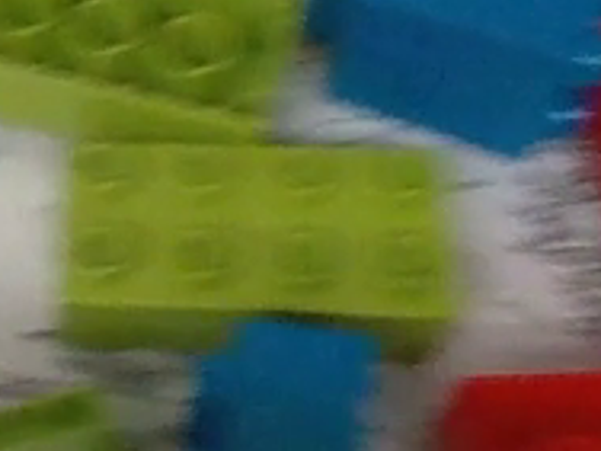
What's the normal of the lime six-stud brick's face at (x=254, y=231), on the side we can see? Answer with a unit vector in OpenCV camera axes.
(0.17, -0.44, -0.88)

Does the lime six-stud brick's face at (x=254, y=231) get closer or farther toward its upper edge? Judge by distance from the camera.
farther

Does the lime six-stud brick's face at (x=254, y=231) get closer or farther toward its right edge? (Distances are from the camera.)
farther

